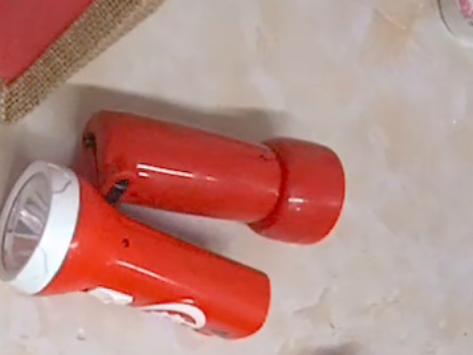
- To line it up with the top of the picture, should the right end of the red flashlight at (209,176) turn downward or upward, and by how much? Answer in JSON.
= {"turn": "up", "degrees": 13}
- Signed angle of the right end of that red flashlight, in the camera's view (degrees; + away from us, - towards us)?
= 32
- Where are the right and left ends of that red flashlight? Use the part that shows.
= (342,206) and (79,147)
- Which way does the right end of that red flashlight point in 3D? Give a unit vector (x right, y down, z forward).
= (0.82, 0.18, 0.55)
